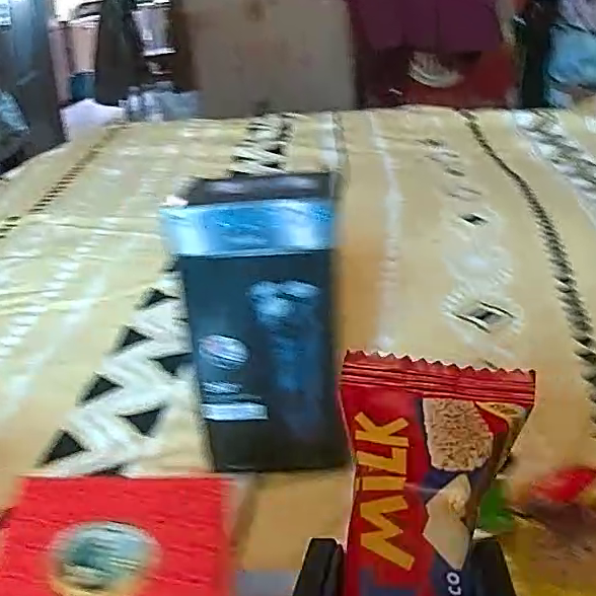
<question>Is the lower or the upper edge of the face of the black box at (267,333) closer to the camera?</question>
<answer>The upper edge</answer>
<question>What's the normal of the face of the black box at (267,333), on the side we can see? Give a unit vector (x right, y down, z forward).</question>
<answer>[-0.02, 0.39, -0.92]</answer>
